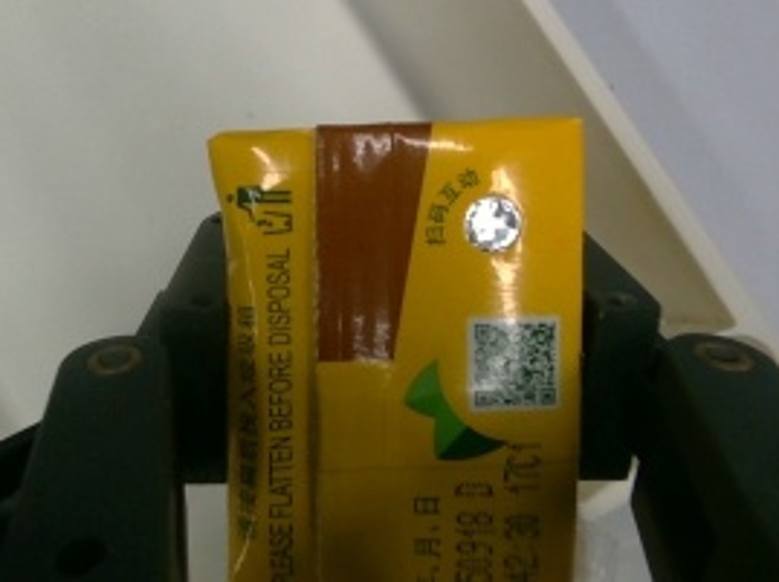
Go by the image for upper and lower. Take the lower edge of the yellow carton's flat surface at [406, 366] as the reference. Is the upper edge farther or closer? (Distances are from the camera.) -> Closer
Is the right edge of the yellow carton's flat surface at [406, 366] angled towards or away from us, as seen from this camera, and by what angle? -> Away from us by 5°
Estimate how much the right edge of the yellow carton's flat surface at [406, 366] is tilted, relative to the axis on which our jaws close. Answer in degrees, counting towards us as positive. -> 1
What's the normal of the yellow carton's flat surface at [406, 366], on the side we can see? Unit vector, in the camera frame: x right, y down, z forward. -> (0.05, 0.13, -0.99)
